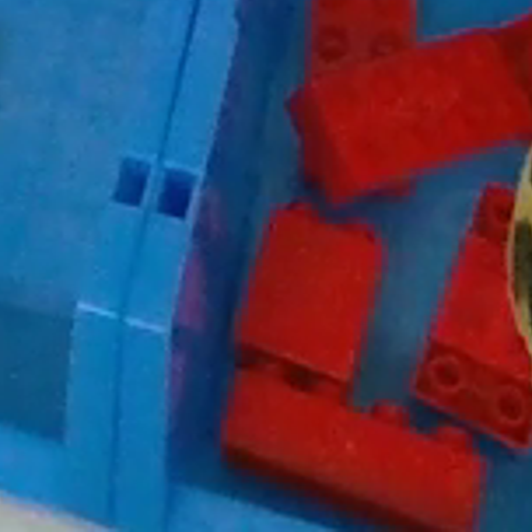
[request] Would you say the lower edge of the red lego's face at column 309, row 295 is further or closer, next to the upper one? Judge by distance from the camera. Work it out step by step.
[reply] Normal (right, down, forward): (0.04, -0.27, -0.96)
Result: Closer
